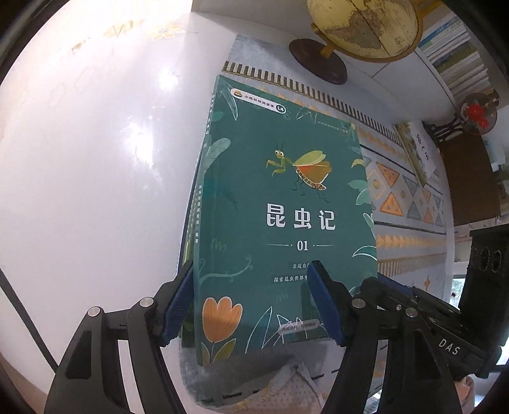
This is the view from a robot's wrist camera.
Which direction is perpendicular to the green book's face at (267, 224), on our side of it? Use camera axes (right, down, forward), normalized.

[0.37, -0.26, -0.89]

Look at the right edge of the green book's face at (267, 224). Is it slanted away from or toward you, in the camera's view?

away from me

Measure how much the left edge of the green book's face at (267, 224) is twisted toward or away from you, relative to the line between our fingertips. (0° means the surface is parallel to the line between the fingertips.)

toward me by 21°

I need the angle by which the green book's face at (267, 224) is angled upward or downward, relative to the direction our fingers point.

upward by 30°

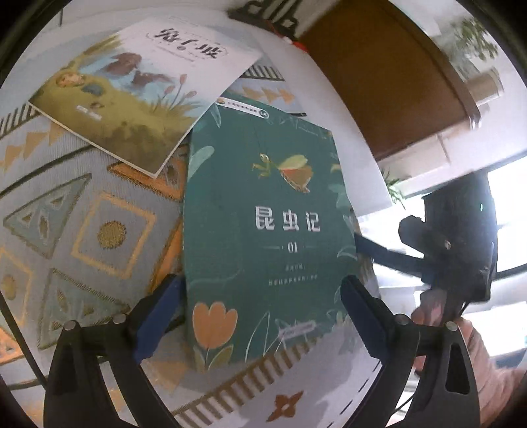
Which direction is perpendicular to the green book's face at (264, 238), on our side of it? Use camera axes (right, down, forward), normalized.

[0.50, -0.27, -0.82]

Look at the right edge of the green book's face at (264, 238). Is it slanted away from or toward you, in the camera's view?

away from me

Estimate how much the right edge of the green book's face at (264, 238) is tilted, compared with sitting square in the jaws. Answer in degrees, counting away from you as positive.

28

